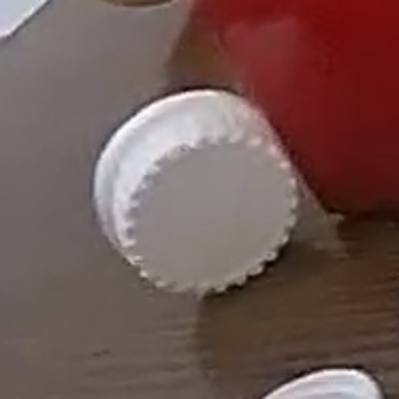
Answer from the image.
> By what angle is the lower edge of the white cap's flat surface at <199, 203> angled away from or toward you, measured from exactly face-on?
27° away
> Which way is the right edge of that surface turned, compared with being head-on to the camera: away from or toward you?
Away
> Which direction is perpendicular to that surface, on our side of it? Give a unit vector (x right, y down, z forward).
(0.25, 0.44, -0.86)
